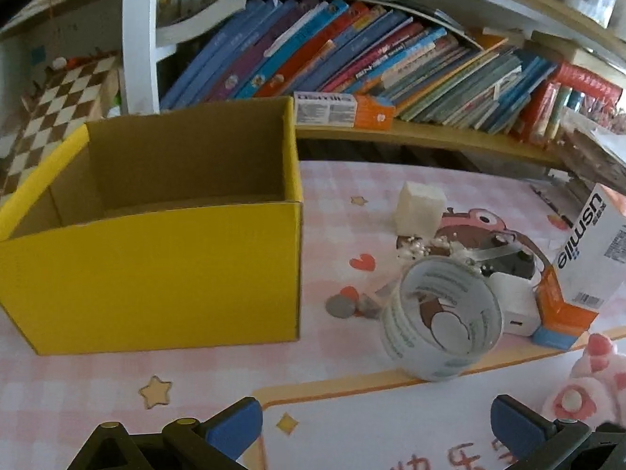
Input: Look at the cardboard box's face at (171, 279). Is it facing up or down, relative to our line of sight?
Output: Down
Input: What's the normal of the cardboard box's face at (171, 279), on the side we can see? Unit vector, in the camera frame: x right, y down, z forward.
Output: (0.09, 0.61, -0.79)
